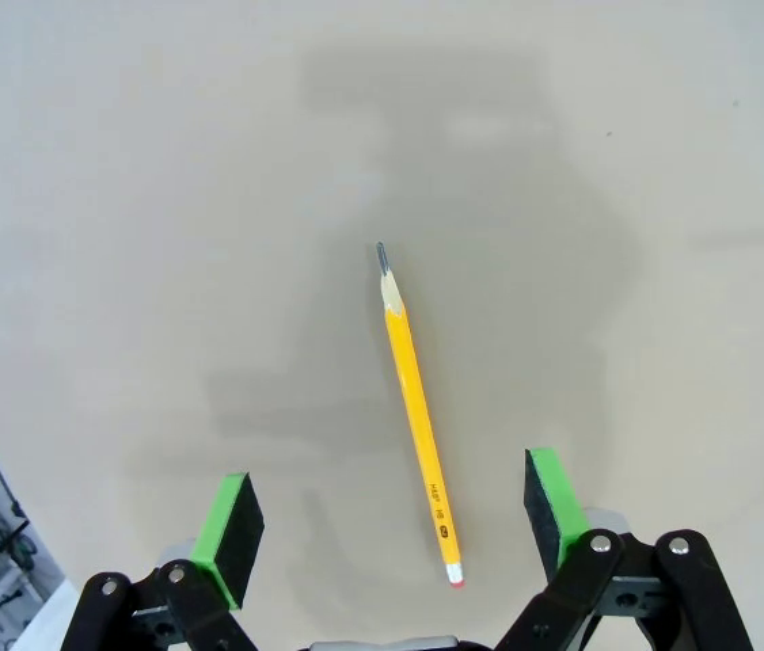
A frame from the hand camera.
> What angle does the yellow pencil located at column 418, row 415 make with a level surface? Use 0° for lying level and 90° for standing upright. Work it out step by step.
Ends: upper column 377, row 243; lower column 458, row 587
Axis, lower to upper (right, down, forward): (-0.23, -0.93, -0.27)
Up: (-0.12, 0.31, -0.94)
Result: 1°
